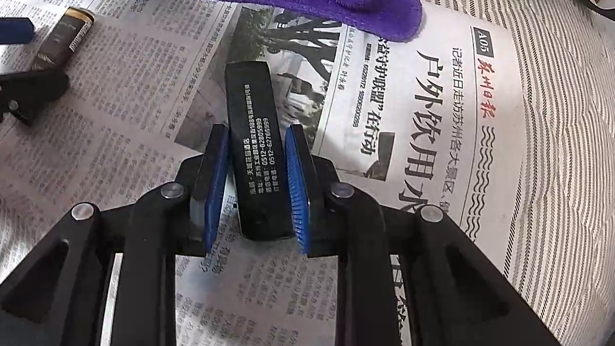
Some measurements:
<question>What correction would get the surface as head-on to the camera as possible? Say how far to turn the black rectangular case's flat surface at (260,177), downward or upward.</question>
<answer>Turn it 7° down.</answer>
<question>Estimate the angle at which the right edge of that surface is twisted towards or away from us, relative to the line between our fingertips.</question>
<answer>4° away.</answer>
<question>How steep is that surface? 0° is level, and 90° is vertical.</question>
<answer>6°.</answer>
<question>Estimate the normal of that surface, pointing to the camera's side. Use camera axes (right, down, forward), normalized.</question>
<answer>(0.24, -0.14, -0.96)</answer>
